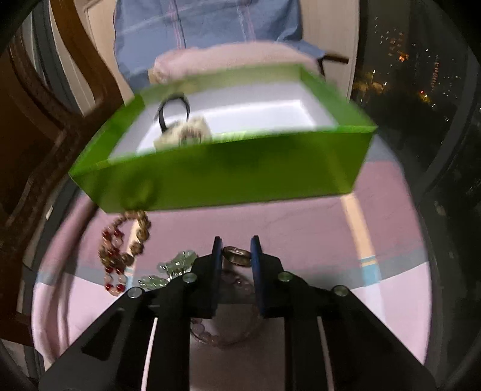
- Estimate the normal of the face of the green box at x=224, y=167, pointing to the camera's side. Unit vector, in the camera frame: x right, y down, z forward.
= x=0.02, y=0.80, z=-0.60
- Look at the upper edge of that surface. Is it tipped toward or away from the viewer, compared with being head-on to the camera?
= toward
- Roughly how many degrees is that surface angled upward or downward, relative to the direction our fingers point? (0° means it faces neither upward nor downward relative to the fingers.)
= down by 38°
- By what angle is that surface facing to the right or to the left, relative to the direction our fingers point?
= right by 1°
